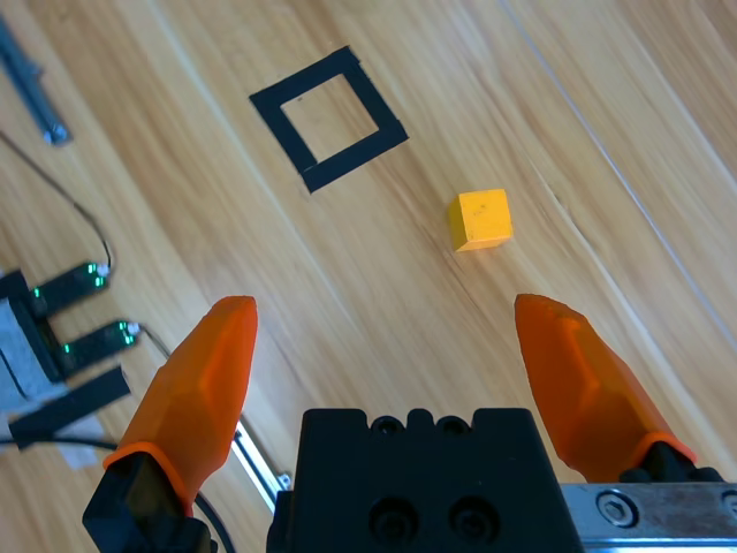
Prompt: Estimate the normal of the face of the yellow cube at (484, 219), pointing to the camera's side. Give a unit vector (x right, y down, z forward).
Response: x=0.11, y=-0.14, z=-0.98

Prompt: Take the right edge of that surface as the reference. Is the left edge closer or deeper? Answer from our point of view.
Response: closer

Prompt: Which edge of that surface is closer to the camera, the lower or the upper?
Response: lower

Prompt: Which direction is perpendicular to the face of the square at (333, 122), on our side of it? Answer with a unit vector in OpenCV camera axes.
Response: x=0.11, y=-0.14, z=-0.98

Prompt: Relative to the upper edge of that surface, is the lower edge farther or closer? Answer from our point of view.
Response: closer

